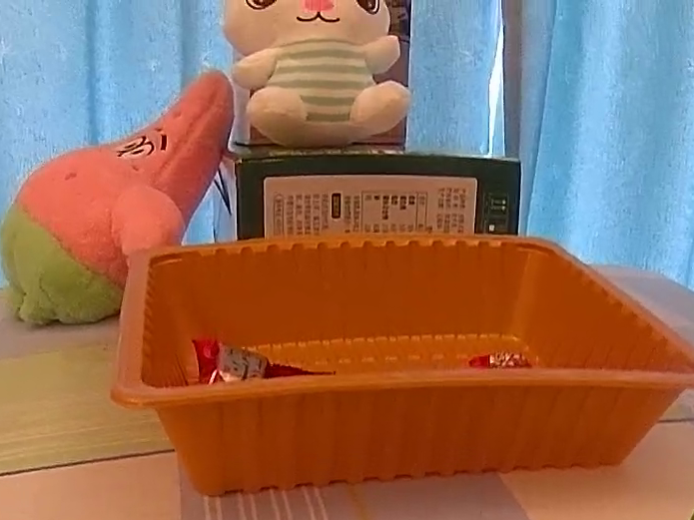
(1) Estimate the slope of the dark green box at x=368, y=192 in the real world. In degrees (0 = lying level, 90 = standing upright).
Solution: 2 degrees
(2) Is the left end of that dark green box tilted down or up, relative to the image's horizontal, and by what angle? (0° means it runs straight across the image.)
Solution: 2 degrees up
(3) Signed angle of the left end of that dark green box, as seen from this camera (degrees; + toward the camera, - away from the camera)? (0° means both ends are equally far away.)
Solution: 15
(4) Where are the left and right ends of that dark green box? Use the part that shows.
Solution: x=215, y=193 and x=521, y=203
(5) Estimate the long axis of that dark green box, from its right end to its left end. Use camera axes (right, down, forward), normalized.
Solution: x=-0.97, y=0.00, z=-0.23
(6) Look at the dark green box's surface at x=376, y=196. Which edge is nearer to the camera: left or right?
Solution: The left edge
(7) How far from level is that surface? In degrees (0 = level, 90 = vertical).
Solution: 84 degrees
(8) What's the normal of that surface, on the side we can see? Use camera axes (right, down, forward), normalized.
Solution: x=0.22, y=0.13, z=-0.97
